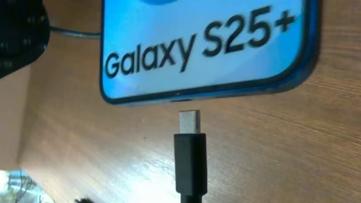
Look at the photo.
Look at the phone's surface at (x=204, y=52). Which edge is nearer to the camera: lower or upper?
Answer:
lower
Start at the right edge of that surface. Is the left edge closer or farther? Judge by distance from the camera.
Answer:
farther
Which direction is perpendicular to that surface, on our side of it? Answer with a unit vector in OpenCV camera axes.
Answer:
[-0.63, -0.13, -0.76]
